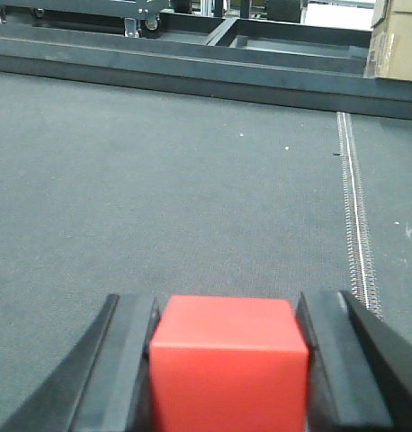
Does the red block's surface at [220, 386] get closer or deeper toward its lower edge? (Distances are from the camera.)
deeper
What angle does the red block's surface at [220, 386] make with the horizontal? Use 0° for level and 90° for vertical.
66°
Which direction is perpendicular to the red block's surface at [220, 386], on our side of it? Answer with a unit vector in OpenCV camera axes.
x=-0.03, y=0.20, z=-0.98
